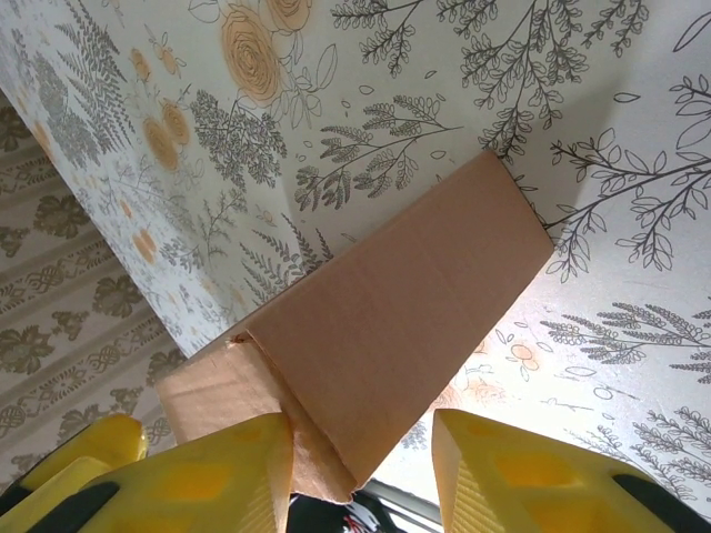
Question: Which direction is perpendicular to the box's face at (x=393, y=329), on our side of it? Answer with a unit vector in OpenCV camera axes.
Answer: x=0.49, y=-0.19, z=-0.85

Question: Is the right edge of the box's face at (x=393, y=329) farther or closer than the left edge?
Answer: farther

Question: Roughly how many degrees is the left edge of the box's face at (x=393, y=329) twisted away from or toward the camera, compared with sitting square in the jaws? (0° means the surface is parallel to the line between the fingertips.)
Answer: toward by 30°

